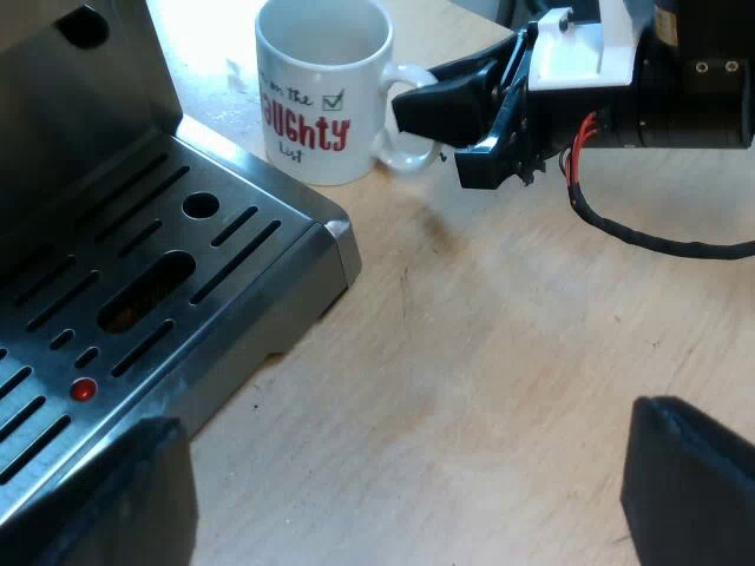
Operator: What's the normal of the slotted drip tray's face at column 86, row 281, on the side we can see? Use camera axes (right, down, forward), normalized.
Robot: [0.07, -0.58, -0.81]
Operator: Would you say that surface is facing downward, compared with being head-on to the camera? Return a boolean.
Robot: False
